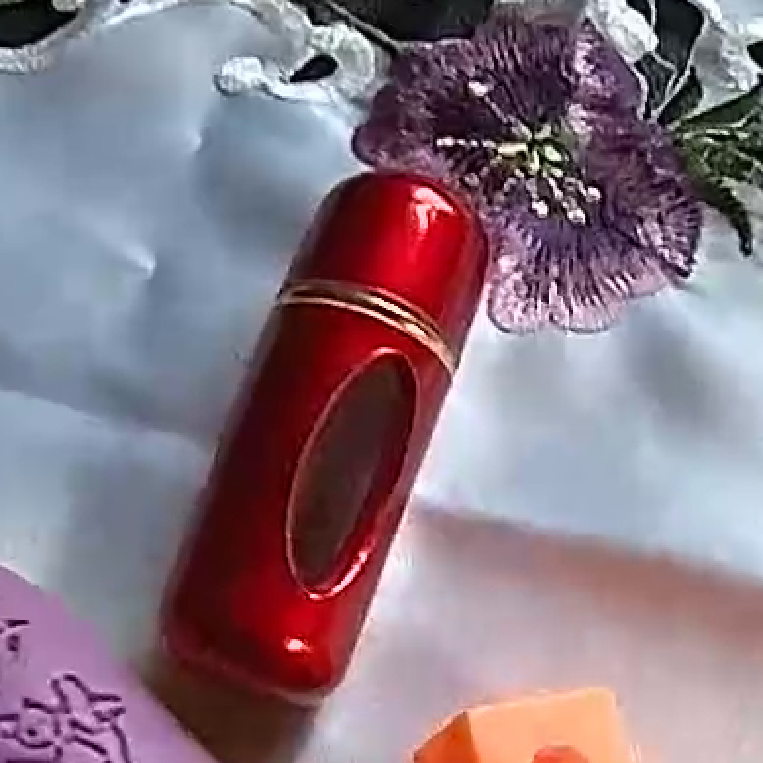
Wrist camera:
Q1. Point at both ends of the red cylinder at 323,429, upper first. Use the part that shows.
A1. 420,180 and 232,682

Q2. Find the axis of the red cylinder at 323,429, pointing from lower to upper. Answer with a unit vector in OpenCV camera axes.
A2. (0.32, -0.88, 0.35)

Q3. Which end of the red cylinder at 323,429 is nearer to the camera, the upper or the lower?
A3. Lower.

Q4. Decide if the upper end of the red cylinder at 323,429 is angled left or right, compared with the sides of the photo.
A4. Right.

